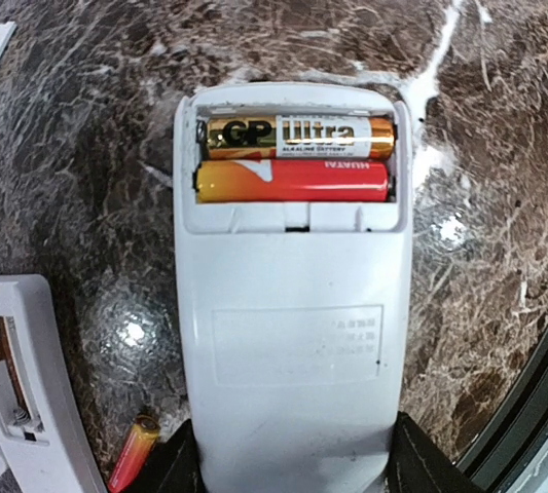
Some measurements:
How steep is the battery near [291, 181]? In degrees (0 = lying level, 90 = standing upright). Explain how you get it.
Ends: right [388, 181]; left [195, 184]
Axis, left to right (right, down, forward): x=1.00, y=-0.03, z=0.03
Up: x=0.06, y=0.11, z=-0.99
Result: 2 degrees

